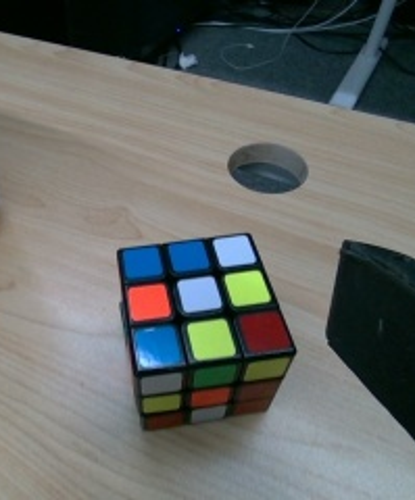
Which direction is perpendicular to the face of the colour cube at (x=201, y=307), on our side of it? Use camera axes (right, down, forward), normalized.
(0.07, -0.62, -0.78)
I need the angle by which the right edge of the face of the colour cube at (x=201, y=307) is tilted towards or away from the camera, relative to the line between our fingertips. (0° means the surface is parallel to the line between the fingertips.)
5° towards
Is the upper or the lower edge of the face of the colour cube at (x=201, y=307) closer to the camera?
Lower
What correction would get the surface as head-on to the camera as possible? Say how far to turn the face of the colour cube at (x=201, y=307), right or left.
Turn it 5° left
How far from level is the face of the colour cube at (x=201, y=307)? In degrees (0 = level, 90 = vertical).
1°
